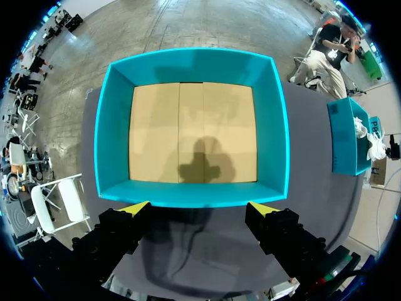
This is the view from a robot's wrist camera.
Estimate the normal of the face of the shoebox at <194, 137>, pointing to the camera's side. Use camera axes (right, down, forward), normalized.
[0.02, -0.01, -1.00]

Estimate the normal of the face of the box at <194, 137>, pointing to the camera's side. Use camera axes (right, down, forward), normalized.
[0.02, -0.01, -1.00]

